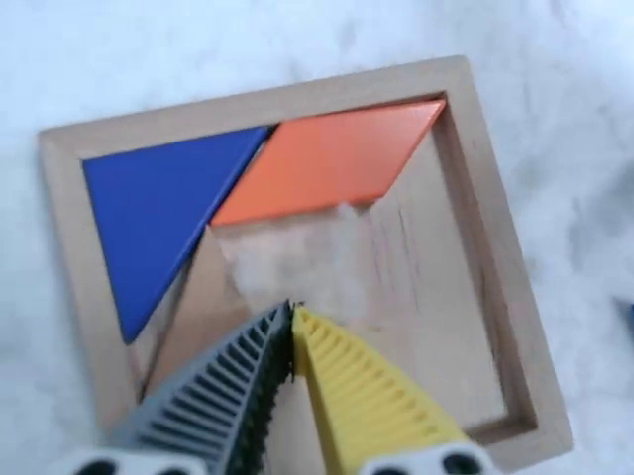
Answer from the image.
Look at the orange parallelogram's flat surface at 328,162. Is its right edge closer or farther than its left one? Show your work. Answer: Normal (right, down, forward): (0.16, 0.02, -0.99)
Result: Farther
